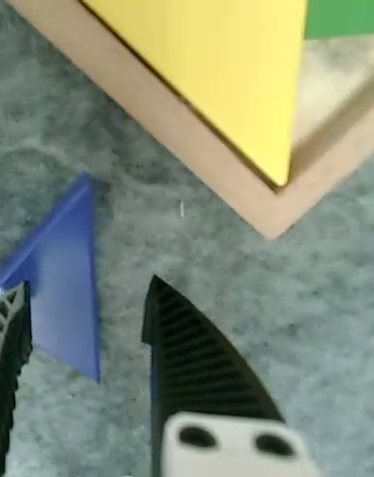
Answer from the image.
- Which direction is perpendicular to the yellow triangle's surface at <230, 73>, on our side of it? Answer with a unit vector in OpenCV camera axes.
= [0.22, 0.51, -0.84]
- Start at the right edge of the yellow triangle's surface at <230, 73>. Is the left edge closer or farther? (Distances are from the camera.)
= closer
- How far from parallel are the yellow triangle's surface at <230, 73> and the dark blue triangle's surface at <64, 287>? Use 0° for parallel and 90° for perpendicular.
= 1 degree
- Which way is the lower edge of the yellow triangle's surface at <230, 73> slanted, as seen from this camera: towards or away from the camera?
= away from the camera
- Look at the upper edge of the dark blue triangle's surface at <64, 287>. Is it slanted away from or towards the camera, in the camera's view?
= towards the camera
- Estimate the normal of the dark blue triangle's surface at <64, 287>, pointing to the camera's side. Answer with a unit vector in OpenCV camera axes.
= [0.20, 0.50, -0.84]
